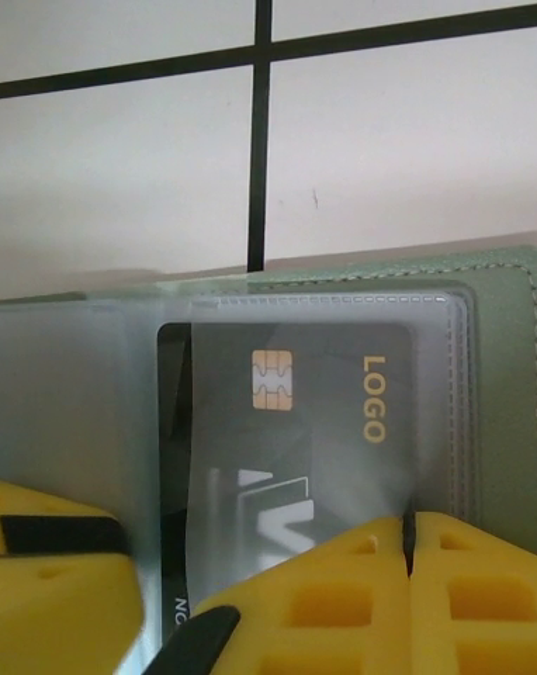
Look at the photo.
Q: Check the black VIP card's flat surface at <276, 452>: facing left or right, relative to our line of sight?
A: left
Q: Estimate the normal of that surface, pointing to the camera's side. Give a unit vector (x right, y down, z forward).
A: [-0.54, 0.02, -0.84]
